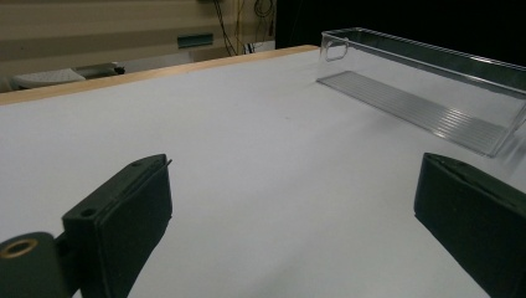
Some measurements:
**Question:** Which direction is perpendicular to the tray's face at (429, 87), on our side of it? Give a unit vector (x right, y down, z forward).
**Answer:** [-0.71, 0.38, -0.59]

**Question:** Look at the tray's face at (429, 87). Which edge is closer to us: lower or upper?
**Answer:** the upper edge

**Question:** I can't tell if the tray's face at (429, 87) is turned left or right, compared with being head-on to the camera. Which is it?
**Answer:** left

